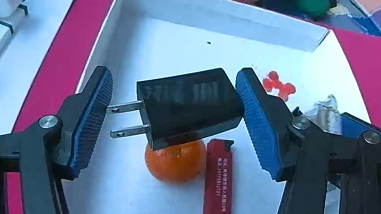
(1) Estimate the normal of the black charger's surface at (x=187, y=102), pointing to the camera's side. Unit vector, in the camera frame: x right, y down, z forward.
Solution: (0.15, -0.41, -0.90)
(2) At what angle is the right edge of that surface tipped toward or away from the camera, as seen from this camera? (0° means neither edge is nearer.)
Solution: Away from the camera by 9°.
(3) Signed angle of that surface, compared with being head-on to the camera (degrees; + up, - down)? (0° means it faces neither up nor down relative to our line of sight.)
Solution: 25
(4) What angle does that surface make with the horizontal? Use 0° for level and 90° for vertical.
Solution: 8°.
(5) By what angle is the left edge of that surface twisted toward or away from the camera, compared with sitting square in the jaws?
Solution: Toward the camera by 5°.
